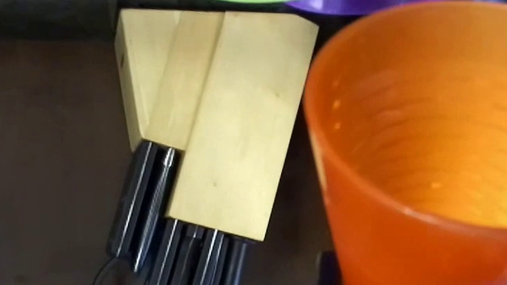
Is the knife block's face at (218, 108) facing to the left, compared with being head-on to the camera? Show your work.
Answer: Normal (right, down, forward): [0.24, -0.16, -0.96]
Result: no
